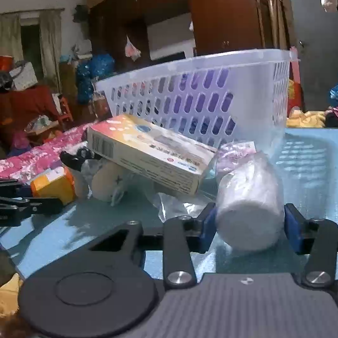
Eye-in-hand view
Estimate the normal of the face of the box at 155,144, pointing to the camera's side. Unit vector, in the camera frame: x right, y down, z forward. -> [0.17, -0.83, -0.53]
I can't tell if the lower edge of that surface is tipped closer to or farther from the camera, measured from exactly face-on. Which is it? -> closer
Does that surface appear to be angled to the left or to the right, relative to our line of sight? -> right
